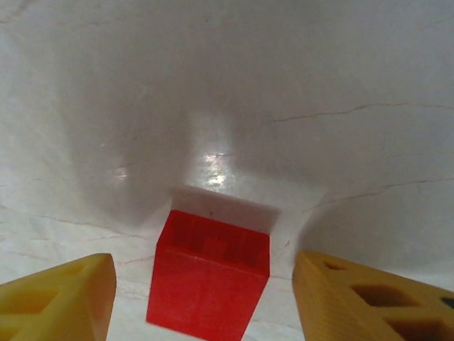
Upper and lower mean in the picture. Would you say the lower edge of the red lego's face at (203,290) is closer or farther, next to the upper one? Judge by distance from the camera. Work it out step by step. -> Normal (right, down, forward): [-0.13, 0.52, -0.85]
Result: farther
